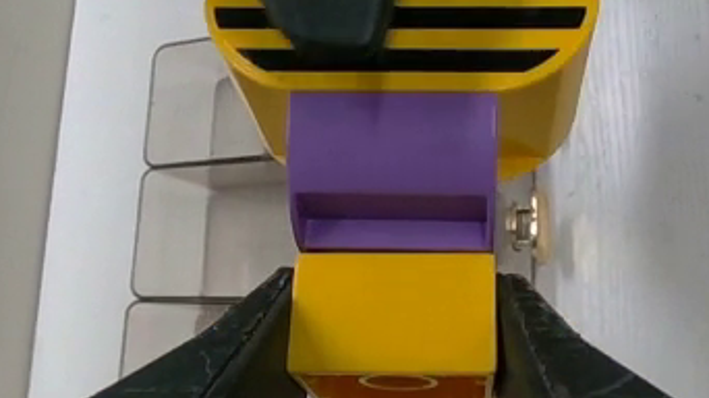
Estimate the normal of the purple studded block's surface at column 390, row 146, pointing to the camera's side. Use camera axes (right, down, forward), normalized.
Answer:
(-0.17, -0.03, -0.99)
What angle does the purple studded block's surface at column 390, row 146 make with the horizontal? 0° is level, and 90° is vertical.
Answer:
22 deg
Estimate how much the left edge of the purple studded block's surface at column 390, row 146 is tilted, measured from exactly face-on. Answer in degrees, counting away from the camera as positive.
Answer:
7
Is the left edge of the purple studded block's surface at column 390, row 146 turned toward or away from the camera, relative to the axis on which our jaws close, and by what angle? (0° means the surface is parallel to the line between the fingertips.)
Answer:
away from the camera by 4 deg
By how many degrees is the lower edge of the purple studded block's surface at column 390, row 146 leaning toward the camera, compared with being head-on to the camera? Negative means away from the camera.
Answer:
5
